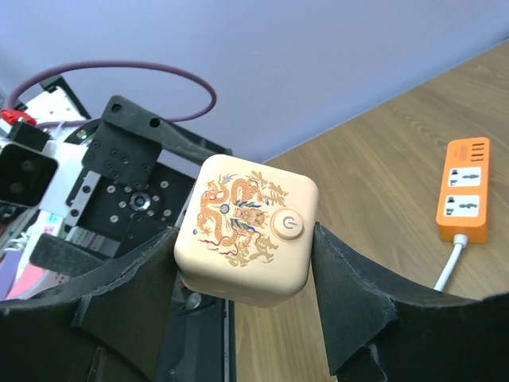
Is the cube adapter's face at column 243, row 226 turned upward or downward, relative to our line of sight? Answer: Up
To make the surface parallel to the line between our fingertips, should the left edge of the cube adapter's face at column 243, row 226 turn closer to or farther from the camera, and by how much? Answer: Turn it farther from the camera by 7°
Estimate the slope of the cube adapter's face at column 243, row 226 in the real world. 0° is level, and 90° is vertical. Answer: 43°
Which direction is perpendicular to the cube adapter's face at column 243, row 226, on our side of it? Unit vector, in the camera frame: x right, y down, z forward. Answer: [0.11, -0.44, -0.89]
